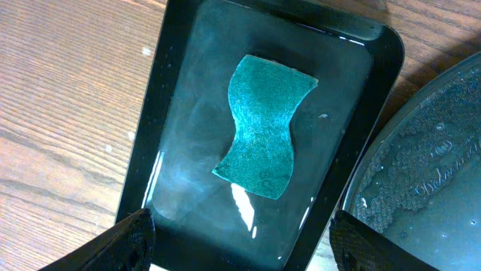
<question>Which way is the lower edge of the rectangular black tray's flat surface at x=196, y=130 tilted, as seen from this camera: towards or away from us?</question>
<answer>Away.</answer>
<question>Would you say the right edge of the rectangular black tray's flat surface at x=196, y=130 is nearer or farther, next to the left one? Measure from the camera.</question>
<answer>Nearer.</answer>
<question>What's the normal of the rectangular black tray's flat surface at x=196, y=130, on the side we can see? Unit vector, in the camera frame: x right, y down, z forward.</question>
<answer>x=-0.17, y=0.18, z=-0.97</answer>
